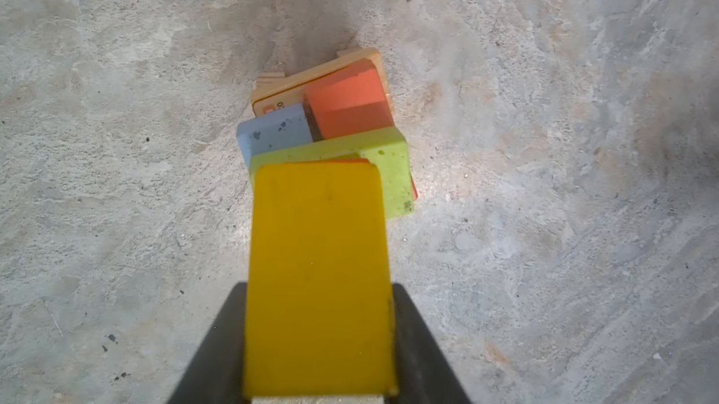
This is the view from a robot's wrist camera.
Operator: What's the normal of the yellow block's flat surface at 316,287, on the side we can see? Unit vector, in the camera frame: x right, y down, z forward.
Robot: (0.13, -0.24, -0.96)
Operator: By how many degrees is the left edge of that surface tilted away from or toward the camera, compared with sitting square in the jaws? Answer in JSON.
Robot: {"direction": "toward", "degrees": 1}
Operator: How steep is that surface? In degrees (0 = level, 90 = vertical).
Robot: 44°
